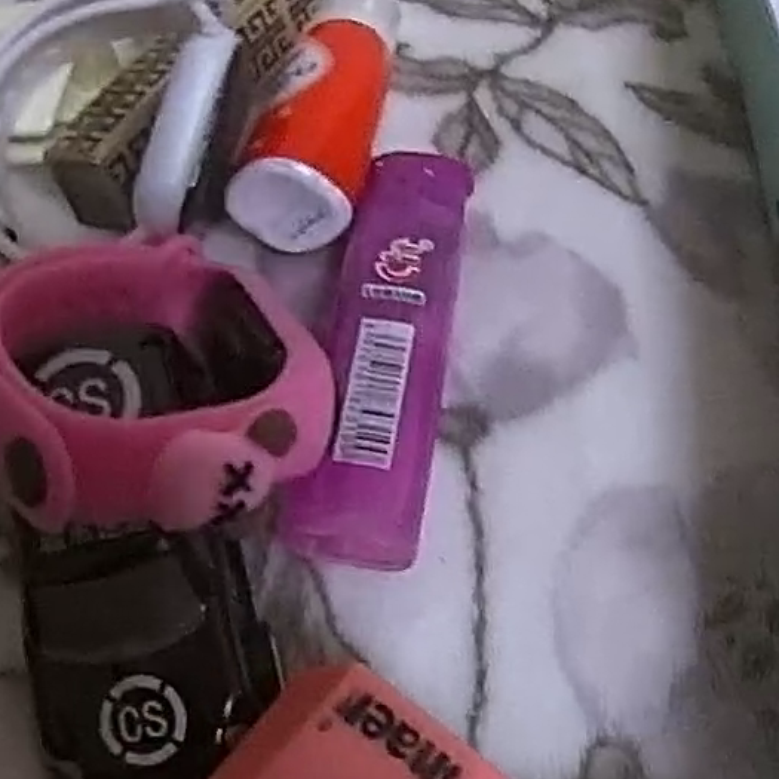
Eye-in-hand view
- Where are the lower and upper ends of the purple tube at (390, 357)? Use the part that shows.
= (356, 566) and (421, 151)
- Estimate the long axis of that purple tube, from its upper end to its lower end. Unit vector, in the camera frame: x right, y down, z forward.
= (-0.14, 0.84, -0.53)
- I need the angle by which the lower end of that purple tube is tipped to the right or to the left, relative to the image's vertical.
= 9° to the left
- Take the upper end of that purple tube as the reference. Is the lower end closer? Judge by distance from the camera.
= yes
